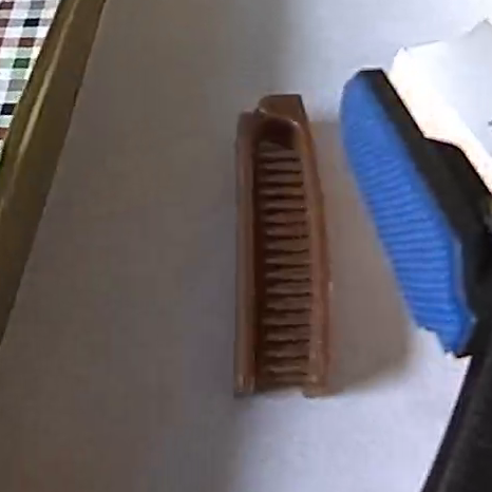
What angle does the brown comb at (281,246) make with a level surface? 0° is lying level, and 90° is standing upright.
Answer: 0°
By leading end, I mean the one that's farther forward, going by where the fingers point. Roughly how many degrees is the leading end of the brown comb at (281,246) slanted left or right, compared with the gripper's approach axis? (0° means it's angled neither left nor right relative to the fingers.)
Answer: 4° right
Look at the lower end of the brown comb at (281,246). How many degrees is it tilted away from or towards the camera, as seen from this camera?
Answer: 28° towards the camera
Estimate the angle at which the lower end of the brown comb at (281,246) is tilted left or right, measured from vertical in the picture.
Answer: 3° right
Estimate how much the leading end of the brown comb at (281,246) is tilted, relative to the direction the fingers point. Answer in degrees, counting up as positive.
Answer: 18
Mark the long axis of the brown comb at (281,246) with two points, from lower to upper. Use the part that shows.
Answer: (287,396) and (270,95)
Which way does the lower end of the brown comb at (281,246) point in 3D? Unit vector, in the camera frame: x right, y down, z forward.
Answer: x=0.03, y=0.89, z=-0.45
